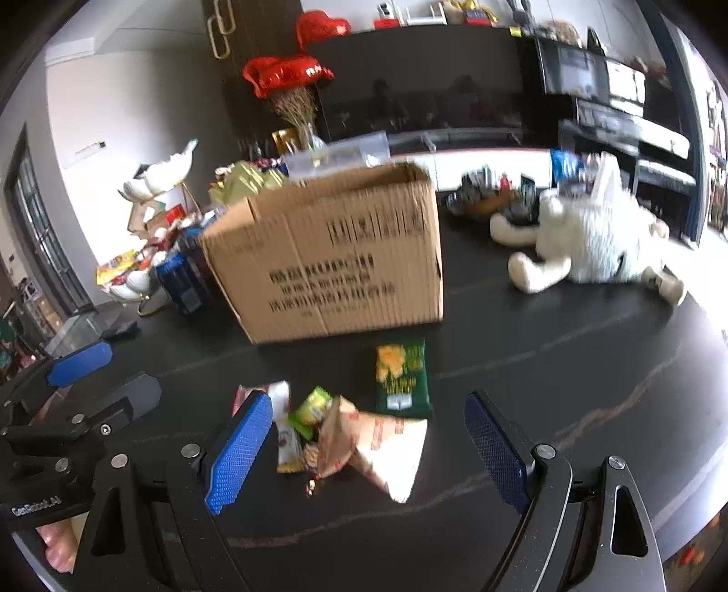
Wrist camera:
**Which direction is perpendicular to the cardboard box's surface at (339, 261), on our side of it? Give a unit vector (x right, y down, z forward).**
(-0.02, 0.60, -0.80)

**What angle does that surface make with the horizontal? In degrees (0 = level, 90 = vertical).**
89 degrees.

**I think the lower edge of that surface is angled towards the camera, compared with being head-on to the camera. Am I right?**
No.

